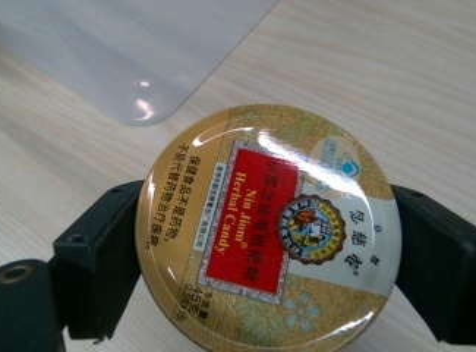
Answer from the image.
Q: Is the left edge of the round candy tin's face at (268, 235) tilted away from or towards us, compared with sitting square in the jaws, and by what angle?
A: 0°
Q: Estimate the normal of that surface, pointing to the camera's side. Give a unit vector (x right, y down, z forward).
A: [0.04, -0.30, -0.95]
